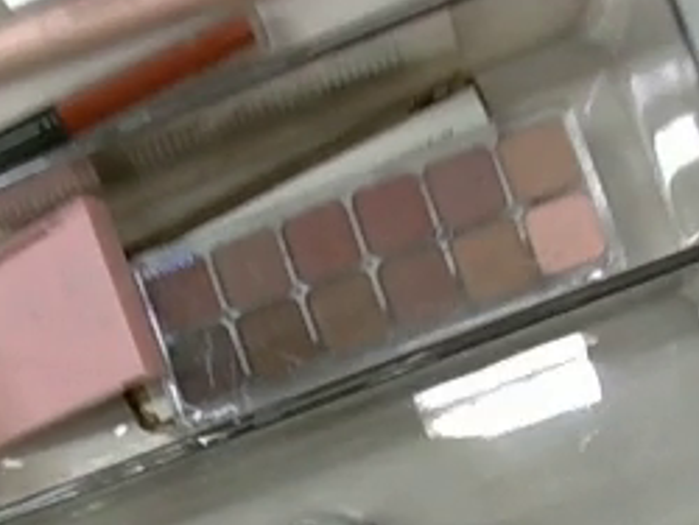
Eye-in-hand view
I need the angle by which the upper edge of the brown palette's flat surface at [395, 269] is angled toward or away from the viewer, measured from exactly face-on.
11° away.
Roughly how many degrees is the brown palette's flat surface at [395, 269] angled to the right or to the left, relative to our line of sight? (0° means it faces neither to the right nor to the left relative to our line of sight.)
1° left.
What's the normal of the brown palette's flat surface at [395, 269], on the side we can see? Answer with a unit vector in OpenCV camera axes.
x=-0.06, y=-0.20, z=-0.98
